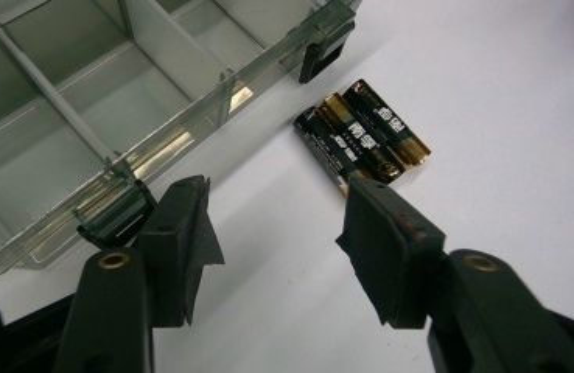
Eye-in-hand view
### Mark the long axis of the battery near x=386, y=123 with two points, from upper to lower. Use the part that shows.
x=351, y=85 and x=422, y=163

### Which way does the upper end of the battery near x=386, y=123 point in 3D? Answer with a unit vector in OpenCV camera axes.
[-0.65, -0.76, 0.02]

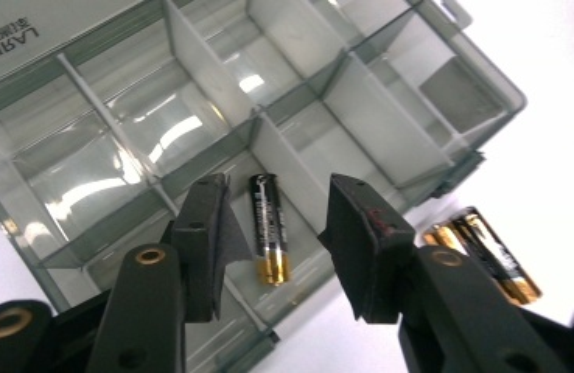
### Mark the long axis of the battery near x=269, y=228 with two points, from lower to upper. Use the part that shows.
x=276, y=285 and x=264, y=173

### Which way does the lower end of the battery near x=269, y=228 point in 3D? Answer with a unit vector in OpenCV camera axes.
[0.12, 0.98, -0.17]

